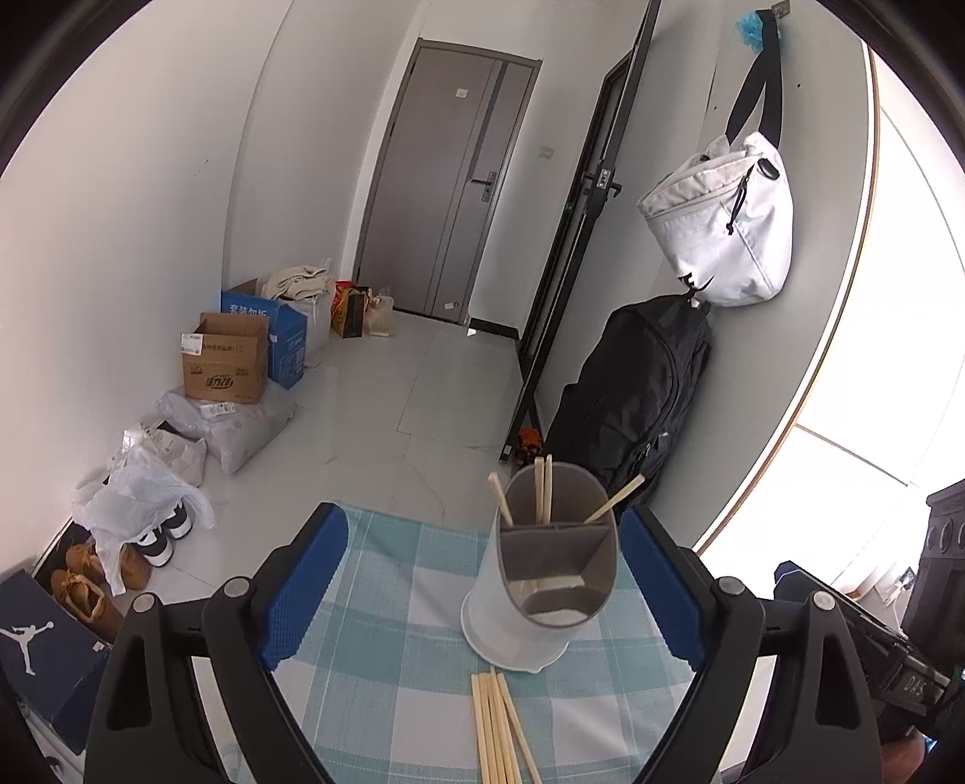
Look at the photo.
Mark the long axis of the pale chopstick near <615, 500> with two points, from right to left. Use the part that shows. <643, 476> and <586, 523>
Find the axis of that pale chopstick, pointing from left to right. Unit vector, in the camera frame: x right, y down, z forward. x=0.65, y=-0.69, z=-0.32
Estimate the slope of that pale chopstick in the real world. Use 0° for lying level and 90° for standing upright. 65°
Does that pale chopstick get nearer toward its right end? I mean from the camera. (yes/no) yes
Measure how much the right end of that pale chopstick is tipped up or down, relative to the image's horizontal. up by 39°
